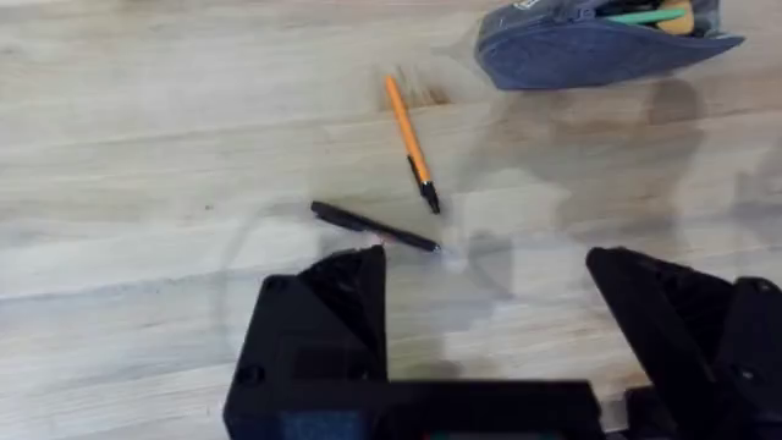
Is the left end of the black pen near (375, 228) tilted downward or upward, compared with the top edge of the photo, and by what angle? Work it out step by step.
Ends: left (310, 208); right (441, 247)
Result: up by 17°
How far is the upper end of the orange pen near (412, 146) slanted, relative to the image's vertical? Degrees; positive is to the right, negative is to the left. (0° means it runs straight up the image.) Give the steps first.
Ends: upper (387, 75); lower (436, 214)
Result: -19
